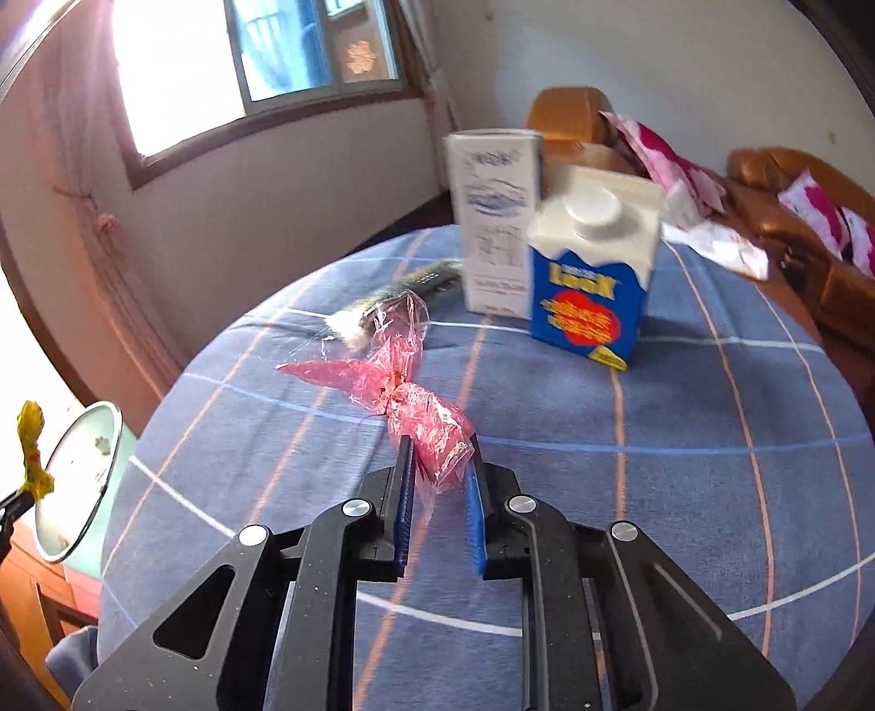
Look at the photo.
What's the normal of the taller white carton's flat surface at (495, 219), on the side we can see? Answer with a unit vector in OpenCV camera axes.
x=-0.44, y=0.62, z=-0.64
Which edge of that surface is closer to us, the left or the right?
the right edge
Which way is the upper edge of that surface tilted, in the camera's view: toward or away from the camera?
toward
